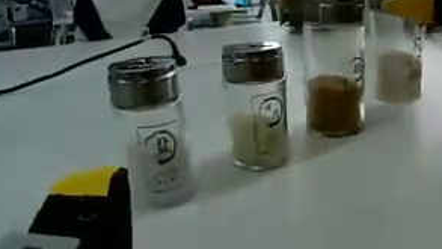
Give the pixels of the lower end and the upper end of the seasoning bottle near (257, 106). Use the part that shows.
(264, 170) and (252, 42)
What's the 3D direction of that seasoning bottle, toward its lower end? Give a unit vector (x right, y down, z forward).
(0.11, 0.94, 0.32)
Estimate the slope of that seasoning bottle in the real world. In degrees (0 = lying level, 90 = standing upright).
86 degrees
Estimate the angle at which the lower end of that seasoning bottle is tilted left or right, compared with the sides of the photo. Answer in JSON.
{"direction": "right", "degrees": 5}
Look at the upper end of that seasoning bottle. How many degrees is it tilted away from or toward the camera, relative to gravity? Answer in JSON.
{"direction": "away", "degrees": 3}
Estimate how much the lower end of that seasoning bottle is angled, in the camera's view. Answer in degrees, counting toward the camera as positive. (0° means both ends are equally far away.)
-17
